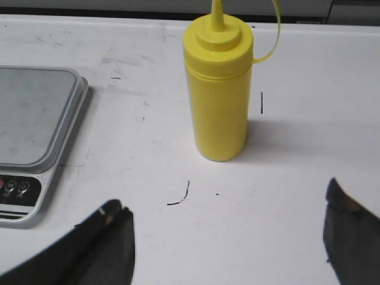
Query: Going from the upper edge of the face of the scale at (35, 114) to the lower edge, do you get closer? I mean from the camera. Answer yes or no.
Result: Yes
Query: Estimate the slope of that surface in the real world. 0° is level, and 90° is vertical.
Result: 3 deg
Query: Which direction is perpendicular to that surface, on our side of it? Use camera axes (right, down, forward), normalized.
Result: [-0.06, -0.50, -0.87]
